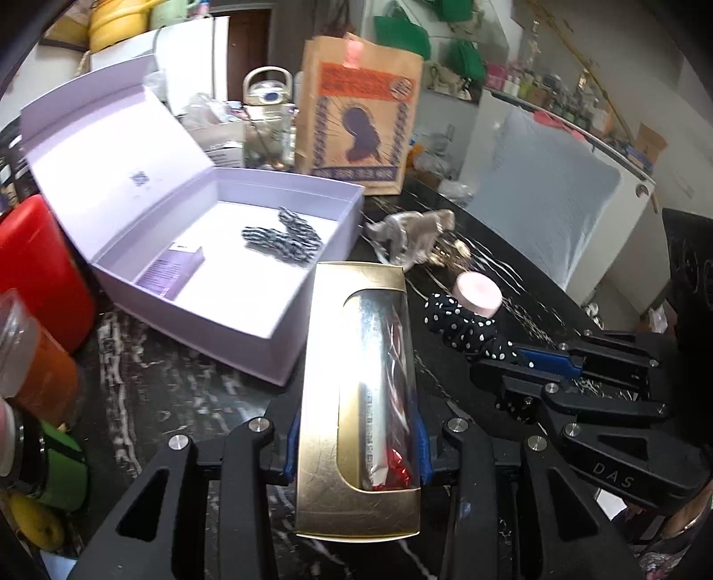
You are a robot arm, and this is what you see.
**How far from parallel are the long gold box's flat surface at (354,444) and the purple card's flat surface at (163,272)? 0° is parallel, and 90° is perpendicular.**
6 degrees

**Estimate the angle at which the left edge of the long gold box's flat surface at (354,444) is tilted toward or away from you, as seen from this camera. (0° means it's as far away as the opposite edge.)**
7 degrees toward

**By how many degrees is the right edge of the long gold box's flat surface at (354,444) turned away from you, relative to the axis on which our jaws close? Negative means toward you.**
6

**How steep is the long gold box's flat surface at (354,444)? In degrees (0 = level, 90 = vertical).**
7 degrees

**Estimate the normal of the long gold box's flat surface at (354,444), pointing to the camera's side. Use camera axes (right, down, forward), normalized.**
[0.13, -0.60, -0.79]

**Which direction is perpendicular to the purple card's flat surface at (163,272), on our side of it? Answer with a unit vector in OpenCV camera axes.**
[0.11, -0.68, -0.72]

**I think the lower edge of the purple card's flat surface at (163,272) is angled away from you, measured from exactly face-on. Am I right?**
no

